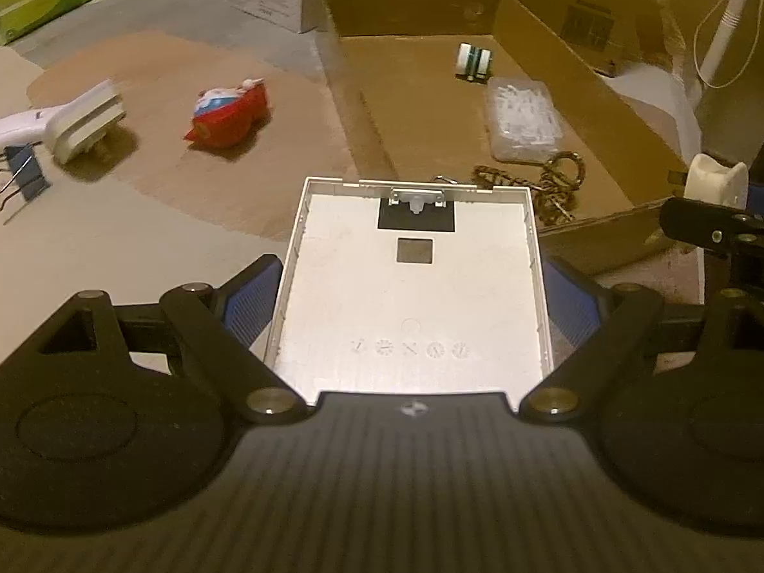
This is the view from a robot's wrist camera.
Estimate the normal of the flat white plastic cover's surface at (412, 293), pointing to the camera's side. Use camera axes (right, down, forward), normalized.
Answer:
(-0.06, -0.48, -0.88)
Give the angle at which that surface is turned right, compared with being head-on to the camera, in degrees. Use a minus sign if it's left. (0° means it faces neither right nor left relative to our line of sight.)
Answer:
0
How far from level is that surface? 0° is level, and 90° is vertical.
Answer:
10°.
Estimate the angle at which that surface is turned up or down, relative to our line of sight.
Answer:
Up by 28°.
